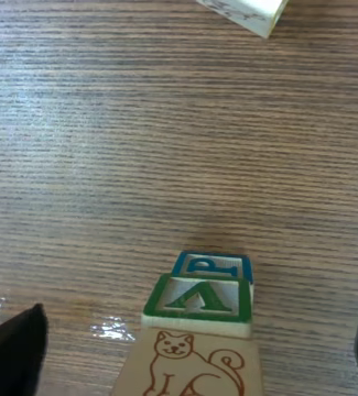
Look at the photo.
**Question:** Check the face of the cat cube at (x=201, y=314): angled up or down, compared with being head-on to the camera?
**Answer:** Up.

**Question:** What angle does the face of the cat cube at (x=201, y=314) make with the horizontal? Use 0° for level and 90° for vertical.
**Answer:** 87 deg.

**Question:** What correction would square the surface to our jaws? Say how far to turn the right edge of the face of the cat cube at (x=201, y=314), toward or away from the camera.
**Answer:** Turn it 3 deg away from the camera.

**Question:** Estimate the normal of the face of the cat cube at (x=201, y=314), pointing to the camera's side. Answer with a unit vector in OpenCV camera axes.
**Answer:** (-0.05, -0.98, -0.21)

